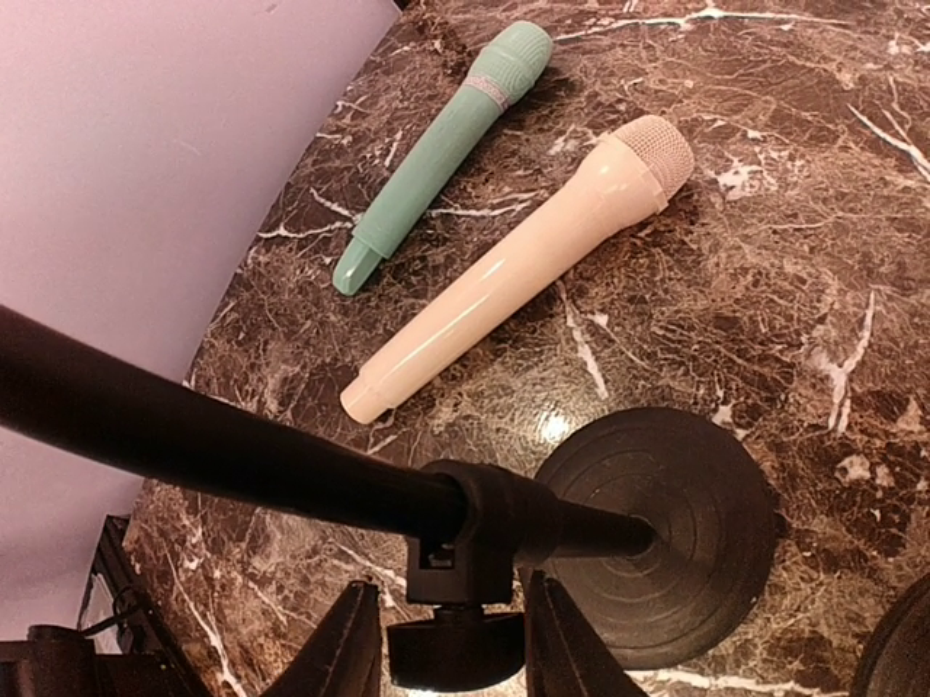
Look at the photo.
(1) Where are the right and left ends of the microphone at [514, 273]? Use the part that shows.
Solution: [679, 132] and [350, 415]
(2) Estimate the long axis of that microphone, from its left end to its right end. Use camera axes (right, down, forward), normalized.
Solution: x=0.73, y=-0.62, z=-0.28
